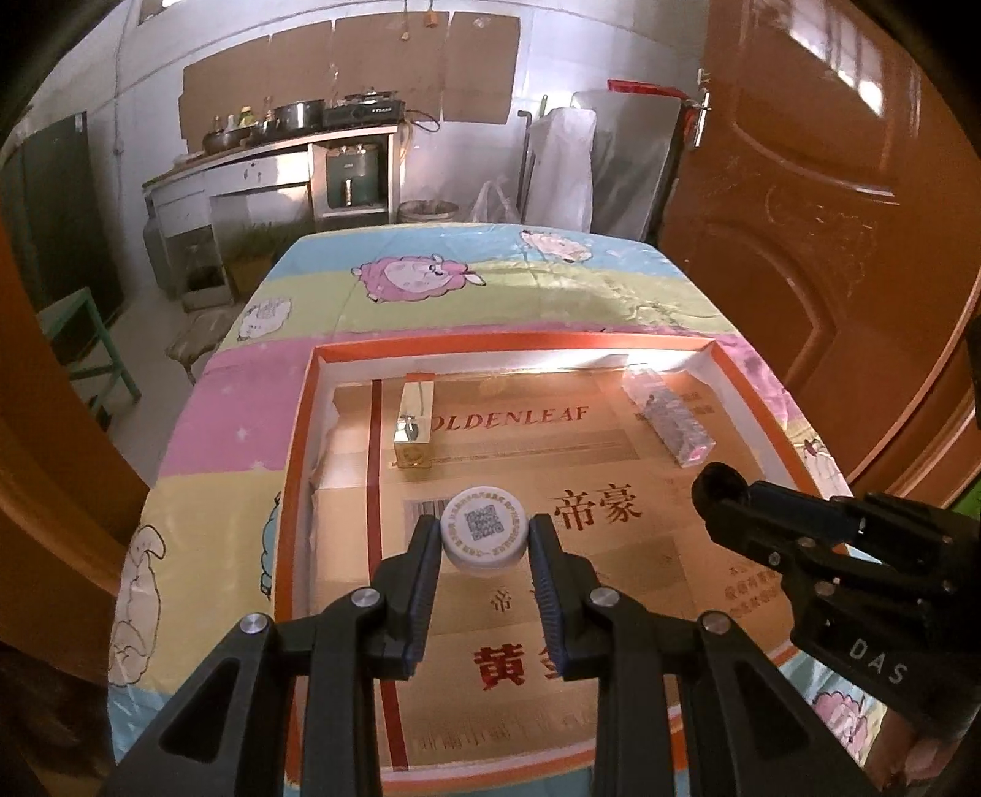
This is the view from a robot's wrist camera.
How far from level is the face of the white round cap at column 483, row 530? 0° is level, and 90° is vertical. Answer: 7°.
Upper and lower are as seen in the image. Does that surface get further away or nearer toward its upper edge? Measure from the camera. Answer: Further away.
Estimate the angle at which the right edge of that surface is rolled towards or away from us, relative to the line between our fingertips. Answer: 0°.
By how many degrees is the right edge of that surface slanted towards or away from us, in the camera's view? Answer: 1° away from us.
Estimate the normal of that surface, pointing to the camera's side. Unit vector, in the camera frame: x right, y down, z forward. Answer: [0.03, -0.64, -0.77]
